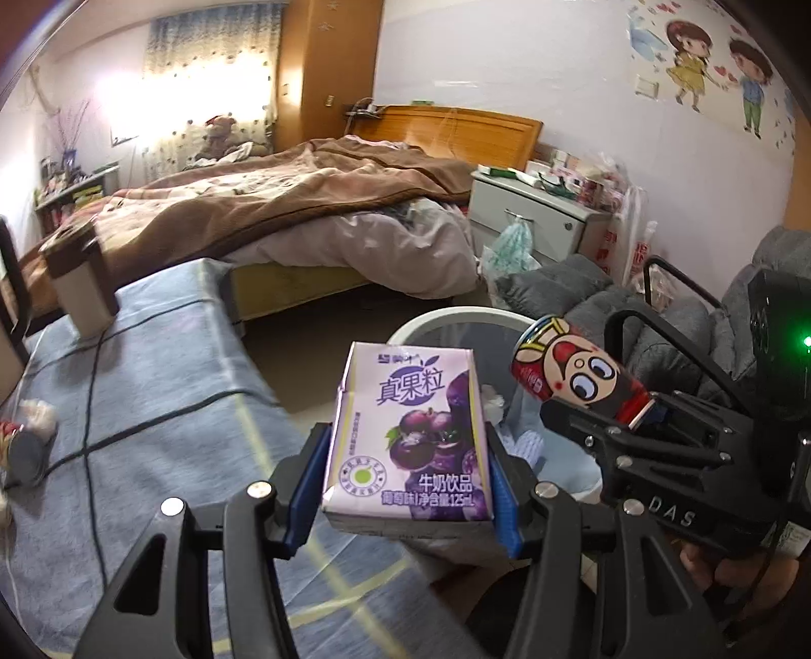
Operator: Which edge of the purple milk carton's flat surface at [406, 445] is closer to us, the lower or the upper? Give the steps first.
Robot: Normal (right, down, forward): (0.05, -0.76, -0.65)
Result: Lower.
